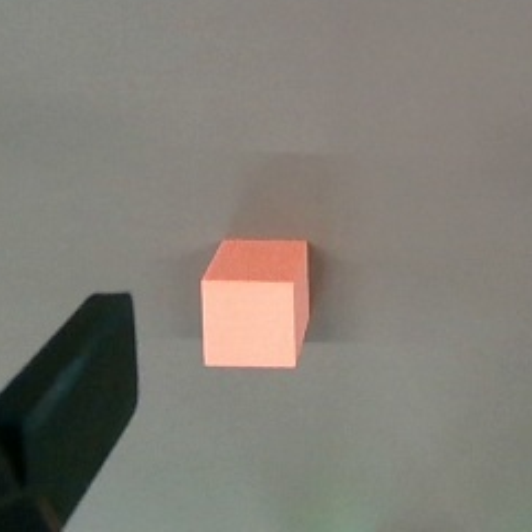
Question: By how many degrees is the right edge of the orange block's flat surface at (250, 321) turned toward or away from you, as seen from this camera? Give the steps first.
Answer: Normal (right, down, forward): x=-0.17, y=0.46, z=-0.87
Result: 12° toward.

